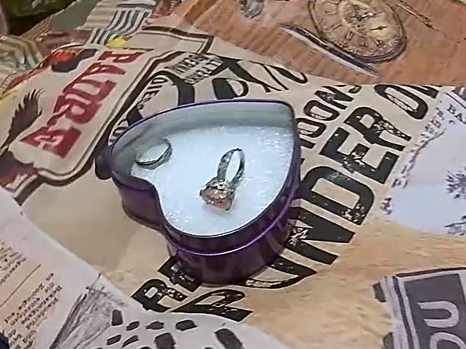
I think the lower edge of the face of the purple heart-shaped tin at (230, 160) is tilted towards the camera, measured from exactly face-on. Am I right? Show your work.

Normal (right, down, forward): x=-0.12, y=-0.74, z=-0.66
Result: Yes.

